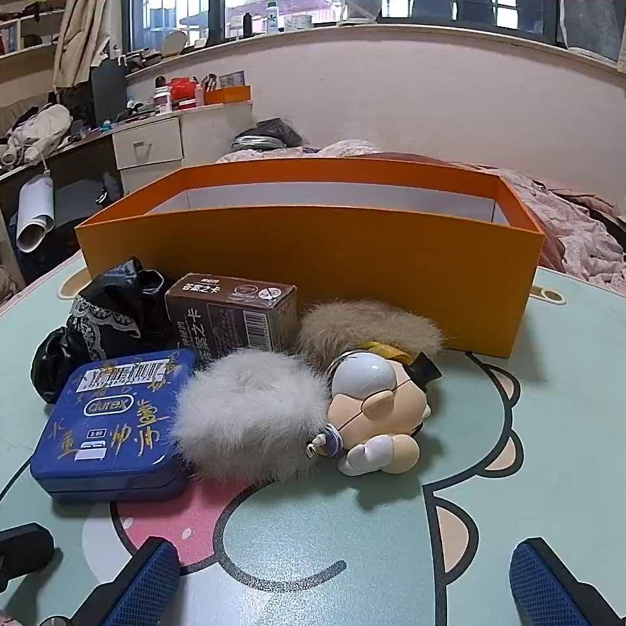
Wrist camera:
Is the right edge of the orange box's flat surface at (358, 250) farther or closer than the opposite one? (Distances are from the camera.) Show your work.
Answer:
Normal (right, down, forward): x=-0.26, y=0.52, z=-0.82
Result: closer
